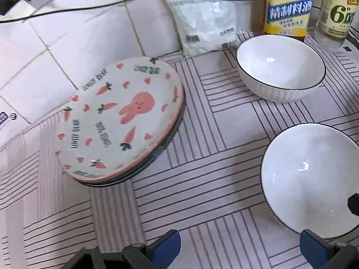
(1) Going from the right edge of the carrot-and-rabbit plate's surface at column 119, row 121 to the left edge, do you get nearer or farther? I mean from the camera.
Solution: farther
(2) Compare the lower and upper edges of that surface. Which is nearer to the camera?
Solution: the lower edge
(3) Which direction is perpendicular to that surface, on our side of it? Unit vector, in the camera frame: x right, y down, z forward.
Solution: (-0.24, -0.51, -0.83)
